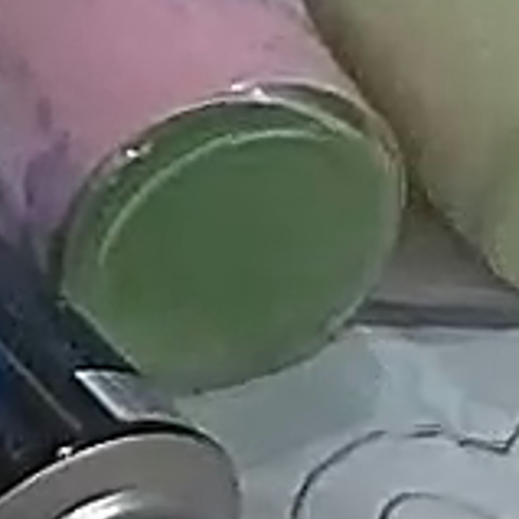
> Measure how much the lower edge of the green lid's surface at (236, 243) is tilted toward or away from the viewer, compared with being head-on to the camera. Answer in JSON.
{"direction": "away", "degrees": 35}
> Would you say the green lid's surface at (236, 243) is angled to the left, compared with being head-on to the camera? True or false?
False.
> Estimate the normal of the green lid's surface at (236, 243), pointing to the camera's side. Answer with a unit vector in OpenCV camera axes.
x=0.35, y=0.55, z=-0.76
